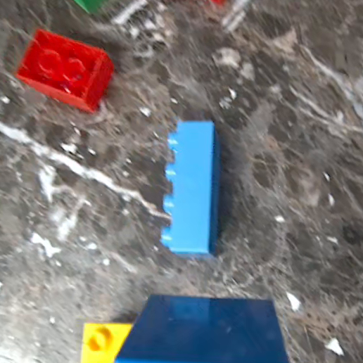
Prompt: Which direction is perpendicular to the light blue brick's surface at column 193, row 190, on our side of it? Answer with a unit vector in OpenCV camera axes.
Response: (-0.18, -0.23, -0.96)

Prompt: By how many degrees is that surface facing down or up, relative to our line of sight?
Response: up by 12 degrees

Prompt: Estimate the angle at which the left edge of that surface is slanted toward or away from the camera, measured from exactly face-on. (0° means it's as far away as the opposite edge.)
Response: away by 9 degrees

